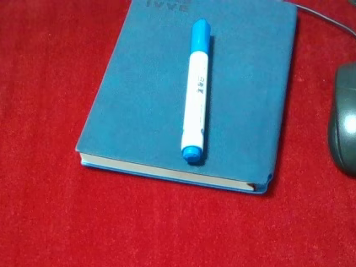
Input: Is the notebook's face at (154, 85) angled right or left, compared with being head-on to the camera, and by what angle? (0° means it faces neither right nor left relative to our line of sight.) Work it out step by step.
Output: Normal (right, down, forward): [0.00, -0.61, -0.79]
Result: 3° left
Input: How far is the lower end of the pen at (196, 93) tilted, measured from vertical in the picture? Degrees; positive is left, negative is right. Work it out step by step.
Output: Ends: lower (190, 162); upper (202, 19)
Result: 5
